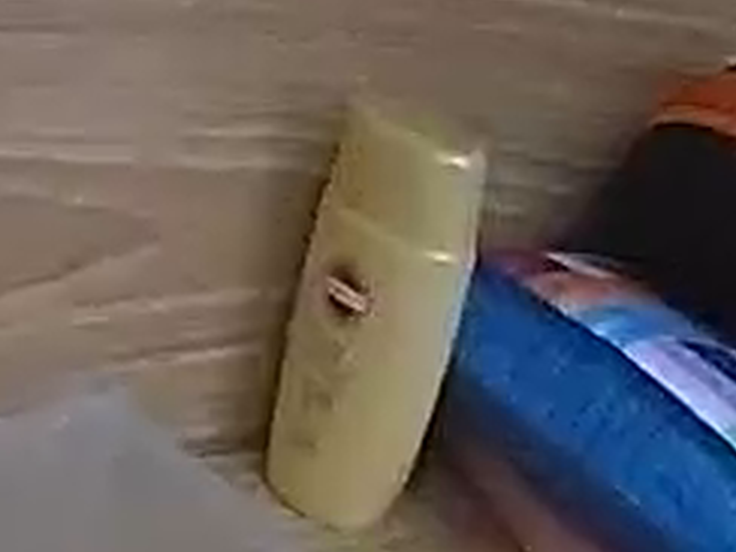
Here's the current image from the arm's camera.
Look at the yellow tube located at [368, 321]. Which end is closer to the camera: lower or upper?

Upper

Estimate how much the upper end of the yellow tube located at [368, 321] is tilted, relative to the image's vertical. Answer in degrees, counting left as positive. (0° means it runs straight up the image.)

-15

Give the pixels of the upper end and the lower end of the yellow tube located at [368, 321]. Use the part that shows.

[420, 116] and [313, 526]

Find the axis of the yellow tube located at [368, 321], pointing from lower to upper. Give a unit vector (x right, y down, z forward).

[0.24, -0.91, -0.34]

